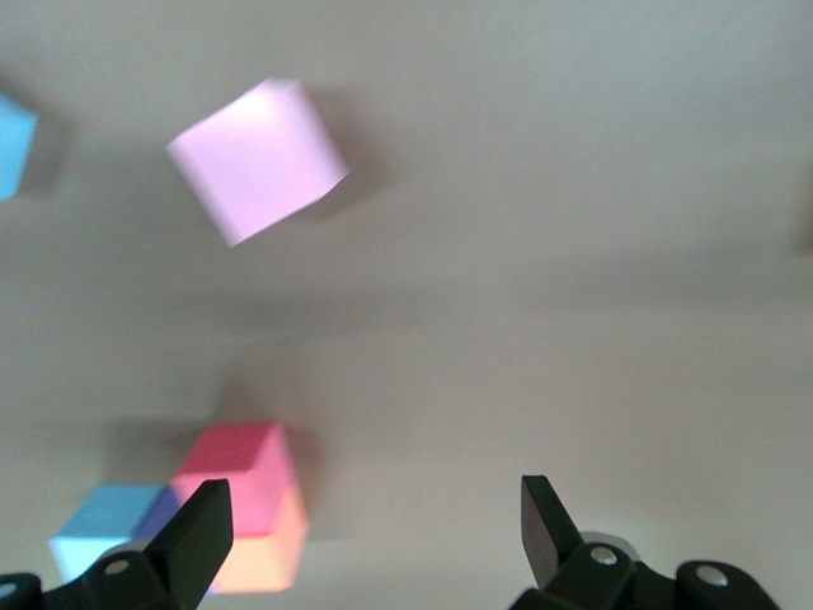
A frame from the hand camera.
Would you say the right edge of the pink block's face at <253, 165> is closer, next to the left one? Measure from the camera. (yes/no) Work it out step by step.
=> Normal (right, down, forward): (-0.07, 0.39, -0.92)
Result: yes
